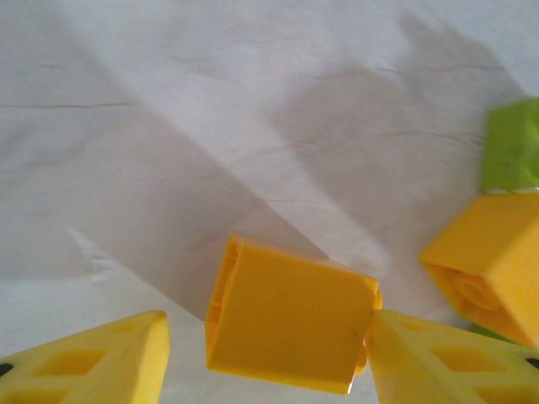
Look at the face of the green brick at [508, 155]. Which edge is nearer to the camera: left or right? The right edge
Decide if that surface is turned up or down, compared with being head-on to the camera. Up
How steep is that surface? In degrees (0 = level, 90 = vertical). 89°
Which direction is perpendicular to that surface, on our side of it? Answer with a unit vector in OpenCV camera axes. x=-0.97, y=-0.12, z=-0.22
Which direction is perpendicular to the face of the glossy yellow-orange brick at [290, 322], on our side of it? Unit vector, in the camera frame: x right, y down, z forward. x=0.16, y=-0.07, z=-0.99
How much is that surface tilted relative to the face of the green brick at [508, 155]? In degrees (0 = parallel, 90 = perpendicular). 86°
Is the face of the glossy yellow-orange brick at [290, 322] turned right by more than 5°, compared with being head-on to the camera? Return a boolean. True
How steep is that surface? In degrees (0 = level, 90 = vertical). 5°
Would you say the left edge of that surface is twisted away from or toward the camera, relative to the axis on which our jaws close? Toward the camera
